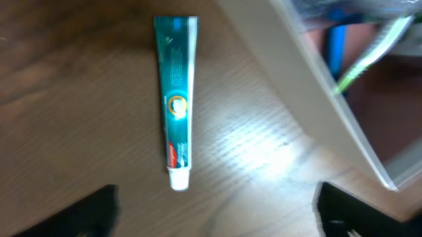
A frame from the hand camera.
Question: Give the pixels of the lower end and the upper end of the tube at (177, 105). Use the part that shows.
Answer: (178, 190) and (176, 15)

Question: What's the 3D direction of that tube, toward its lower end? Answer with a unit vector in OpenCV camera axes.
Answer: x=-0.02, y=0.98, z=0.19

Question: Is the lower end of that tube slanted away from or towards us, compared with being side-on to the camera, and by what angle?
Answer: Away by 9 deg

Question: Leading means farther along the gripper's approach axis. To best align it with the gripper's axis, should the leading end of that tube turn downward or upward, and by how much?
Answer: Turn it down by 75 deg

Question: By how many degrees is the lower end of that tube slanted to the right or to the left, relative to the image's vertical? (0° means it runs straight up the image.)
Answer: Right by 1 deg

